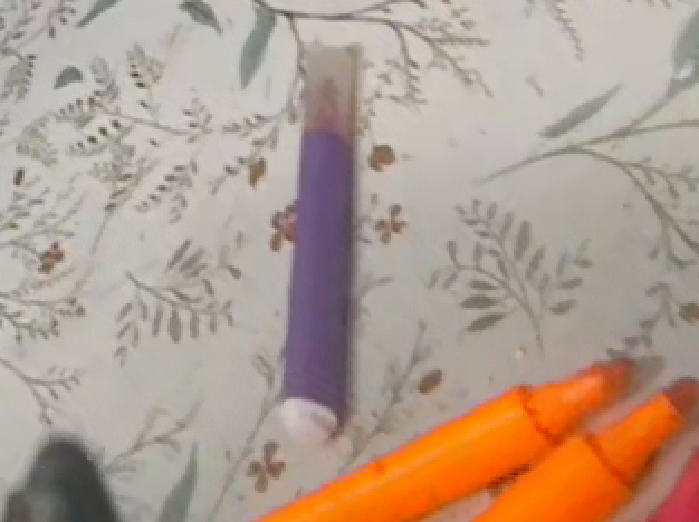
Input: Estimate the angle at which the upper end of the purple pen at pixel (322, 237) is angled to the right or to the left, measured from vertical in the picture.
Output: 3° to the right.
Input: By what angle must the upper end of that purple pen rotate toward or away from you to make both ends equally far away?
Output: Turn it 42° toward me.
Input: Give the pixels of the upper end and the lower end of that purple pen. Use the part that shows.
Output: (331, 43) and (313, 444)
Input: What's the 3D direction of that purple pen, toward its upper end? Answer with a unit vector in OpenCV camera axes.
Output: (0.06, -0.75, 0.65)
